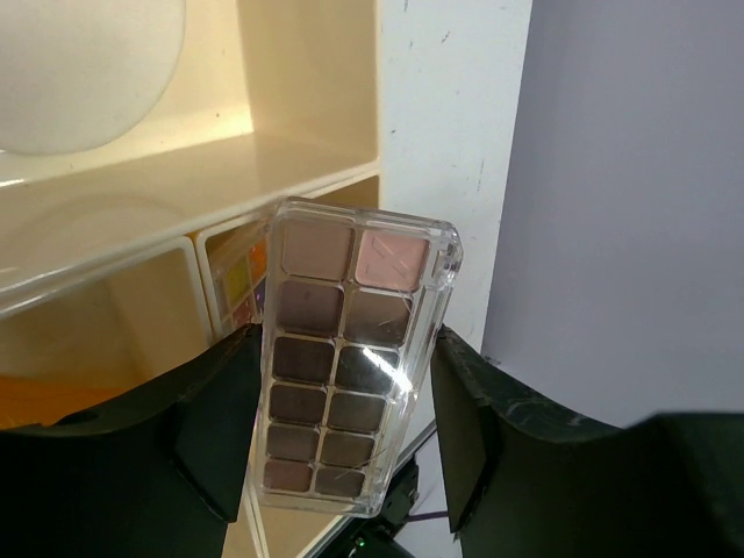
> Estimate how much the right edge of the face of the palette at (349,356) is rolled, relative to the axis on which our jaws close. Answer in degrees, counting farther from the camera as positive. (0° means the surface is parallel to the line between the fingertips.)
1
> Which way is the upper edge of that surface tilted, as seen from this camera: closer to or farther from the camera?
closer
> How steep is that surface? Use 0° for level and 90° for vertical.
49 degrees
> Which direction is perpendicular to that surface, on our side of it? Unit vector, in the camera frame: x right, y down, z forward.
x=0.03, y=0.44, z=-0.90
